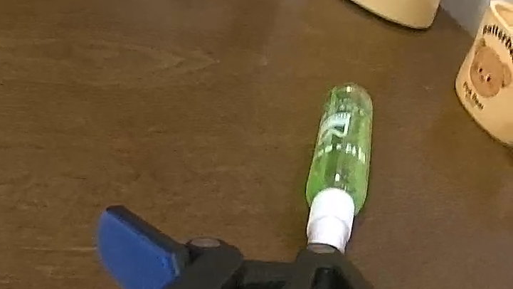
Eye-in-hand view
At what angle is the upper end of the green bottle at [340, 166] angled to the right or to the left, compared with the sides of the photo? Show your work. Ends: upper [349, 83]; lower [326, 248]
Result: 8 deg right
